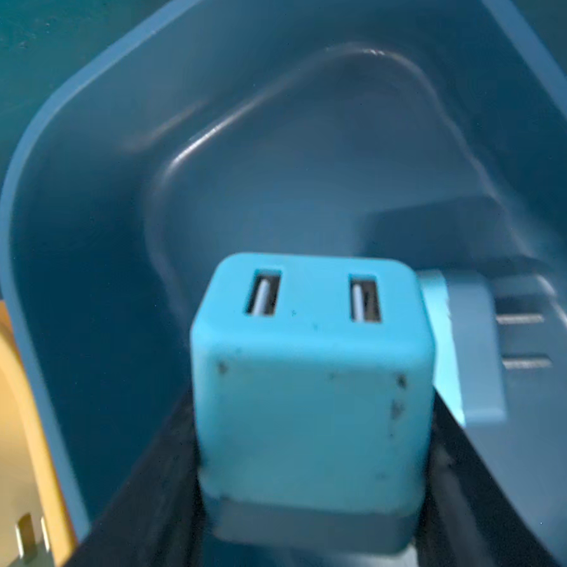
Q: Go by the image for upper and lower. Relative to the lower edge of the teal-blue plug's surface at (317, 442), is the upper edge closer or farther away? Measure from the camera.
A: closer
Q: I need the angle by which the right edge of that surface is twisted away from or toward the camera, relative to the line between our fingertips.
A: 2° toward
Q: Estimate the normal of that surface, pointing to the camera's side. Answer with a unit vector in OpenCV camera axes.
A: [-0.07, 0.46, -0.88]
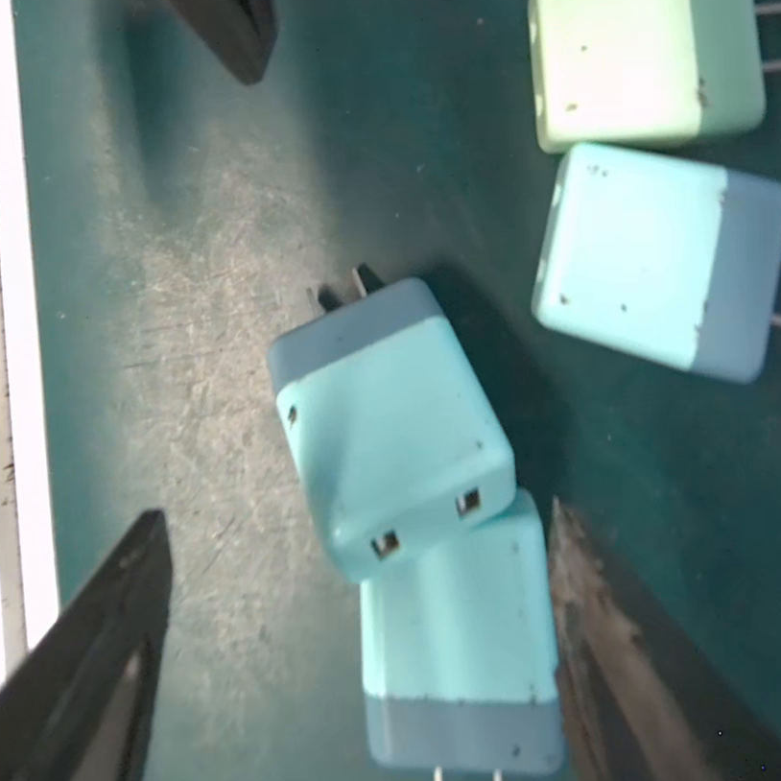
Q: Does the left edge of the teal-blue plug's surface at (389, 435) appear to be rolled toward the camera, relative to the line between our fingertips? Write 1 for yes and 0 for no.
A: 0
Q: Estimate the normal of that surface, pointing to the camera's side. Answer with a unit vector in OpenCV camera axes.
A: [-0.15, -0.31, -0.94]
